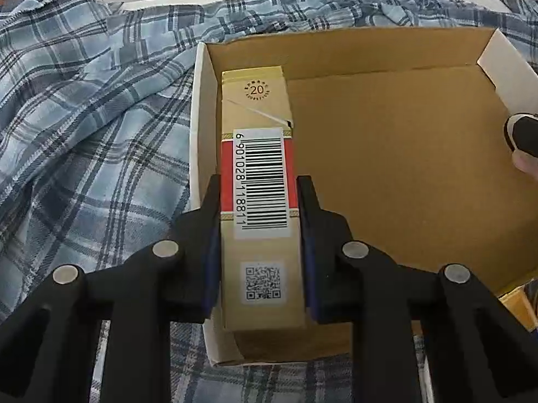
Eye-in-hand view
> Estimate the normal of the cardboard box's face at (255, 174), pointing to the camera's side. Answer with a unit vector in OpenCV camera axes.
(-0.05, -0.32, -0.95)
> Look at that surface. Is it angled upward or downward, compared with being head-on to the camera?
up
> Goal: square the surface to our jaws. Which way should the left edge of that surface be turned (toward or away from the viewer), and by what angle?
turn it 5° toward the viewer
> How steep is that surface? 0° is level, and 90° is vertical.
6°
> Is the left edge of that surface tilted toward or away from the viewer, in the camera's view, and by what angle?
5° away
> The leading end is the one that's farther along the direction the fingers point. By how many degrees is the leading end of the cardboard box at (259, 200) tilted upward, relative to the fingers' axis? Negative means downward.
39
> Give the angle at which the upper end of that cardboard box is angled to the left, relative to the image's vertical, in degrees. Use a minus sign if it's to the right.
3
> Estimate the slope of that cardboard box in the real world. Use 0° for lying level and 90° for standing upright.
6°
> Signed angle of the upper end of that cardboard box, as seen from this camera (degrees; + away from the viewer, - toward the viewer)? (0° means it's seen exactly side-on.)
21
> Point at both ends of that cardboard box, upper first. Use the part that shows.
(253, 67) and (266, 330)
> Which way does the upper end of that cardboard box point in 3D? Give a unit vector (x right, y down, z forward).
(-0.06, -0.95, 0.30)
